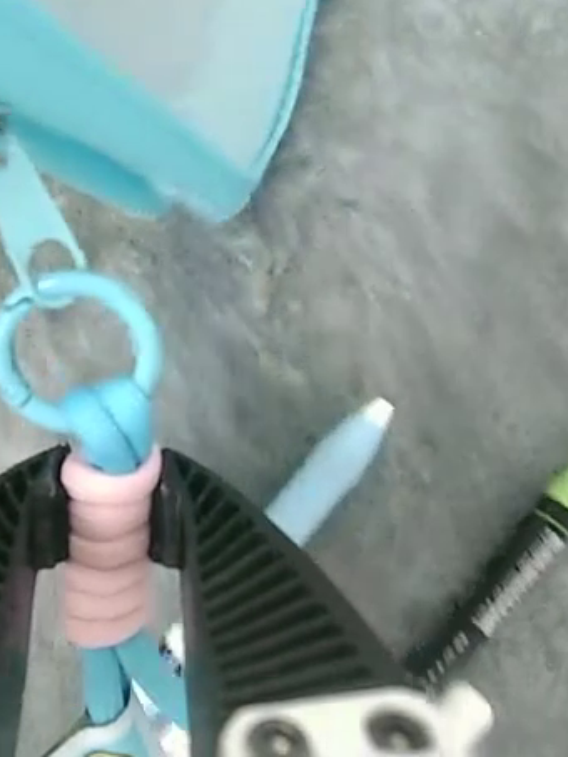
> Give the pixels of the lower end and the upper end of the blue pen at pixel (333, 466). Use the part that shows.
(281, 531) and (386, 400)
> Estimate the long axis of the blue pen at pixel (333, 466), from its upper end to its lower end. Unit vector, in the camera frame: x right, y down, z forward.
(-0.62, 0.78, -0.12)
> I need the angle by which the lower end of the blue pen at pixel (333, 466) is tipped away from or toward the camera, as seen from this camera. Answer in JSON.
{"direction": "toward", "degrees": 4}
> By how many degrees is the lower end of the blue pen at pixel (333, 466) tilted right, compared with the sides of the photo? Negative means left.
-39
